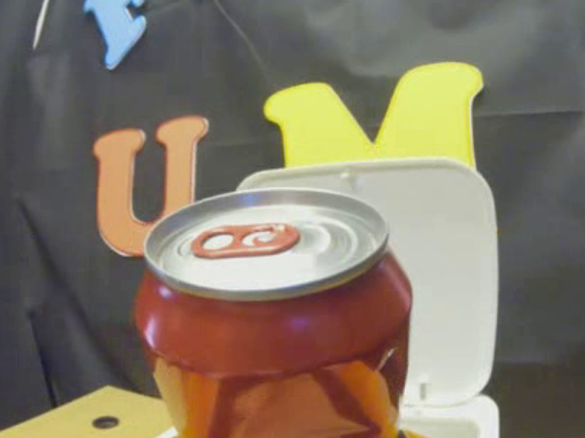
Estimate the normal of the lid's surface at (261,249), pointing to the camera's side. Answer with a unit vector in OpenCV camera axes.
x=-0.06, y=-0.89, z=-0.45

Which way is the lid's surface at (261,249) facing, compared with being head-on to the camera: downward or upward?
Up.

